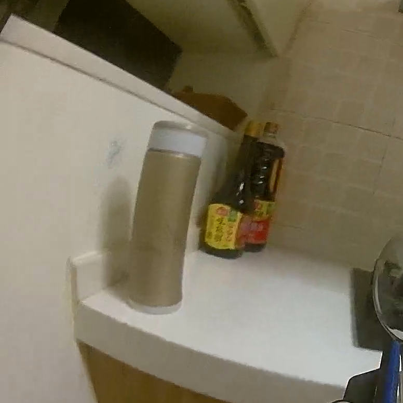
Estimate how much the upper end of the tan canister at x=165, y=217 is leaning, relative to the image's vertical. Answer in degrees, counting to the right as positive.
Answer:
7
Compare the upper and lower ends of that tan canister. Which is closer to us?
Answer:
the upper end
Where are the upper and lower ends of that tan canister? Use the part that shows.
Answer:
x=184, y=124 and x=159, y=313
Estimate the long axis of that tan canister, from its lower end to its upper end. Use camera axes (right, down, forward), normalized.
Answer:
(0.16, -0.98, -0.09)
